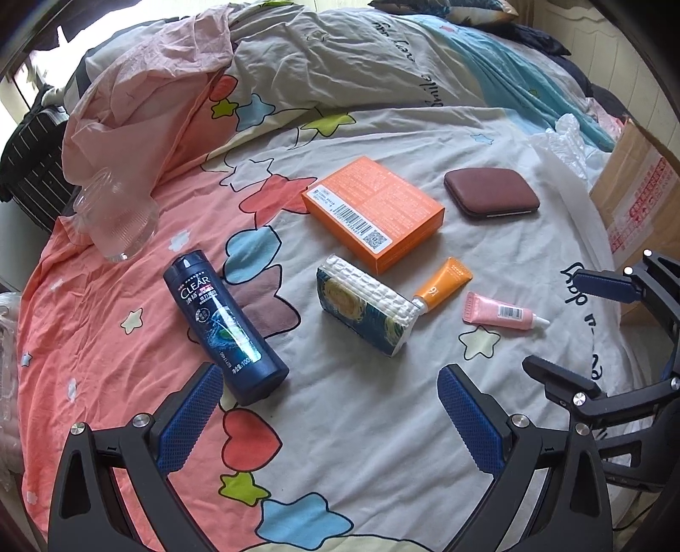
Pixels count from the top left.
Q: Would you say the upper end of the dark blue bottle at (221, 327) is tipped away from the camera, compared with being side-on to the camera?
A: Yep.
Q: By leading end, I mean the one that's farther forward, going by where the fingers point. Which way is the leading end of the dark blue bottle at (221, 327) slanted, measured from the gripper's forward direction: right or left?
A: Left.
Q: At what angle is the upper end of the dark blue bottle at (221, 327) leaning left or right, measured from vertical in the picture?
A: Left by 32 degrees.
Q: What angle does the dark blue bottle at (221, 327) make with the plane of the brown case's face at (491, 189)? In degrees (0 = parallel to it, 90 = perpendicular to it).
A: 0 degrees.
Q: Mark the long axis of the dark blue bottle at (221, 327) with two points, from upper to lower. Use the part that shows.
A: (180, 255) and (268, 395)
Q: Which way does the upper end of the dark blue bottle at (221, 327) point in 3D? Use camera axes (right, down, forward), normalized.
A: x=-0.67, y=-0.64, z=0.38
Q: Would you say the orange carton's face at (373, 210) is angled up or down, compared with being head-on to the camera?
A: Up.
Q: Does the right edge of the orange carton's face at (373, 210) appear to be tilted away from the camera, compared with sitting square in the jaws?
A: Nope.
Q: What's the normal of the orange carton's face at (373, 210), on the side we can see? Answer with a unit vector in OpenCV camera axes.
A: x=-0.16, y=-0.48, z=-0.86
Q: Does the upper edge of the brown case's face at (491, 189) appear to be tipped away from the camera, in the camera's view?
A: Yep.
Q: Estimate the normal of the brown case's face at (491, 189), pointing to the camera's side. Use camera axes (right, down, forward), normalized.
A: x=-0.08, y=-0.46, z=-0.88
